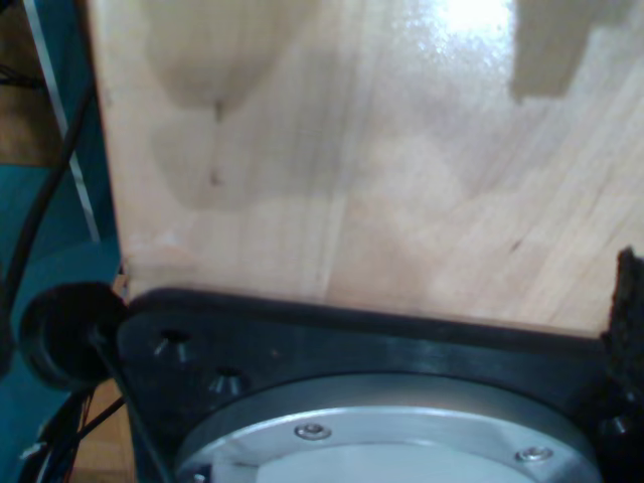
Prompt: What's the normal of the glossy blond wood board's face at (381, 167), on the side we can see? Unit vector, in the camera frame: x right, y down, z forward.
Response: [-0.03, 0.68, -0.73]

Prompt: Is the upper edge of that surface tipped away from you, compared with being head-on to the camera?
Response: Nope

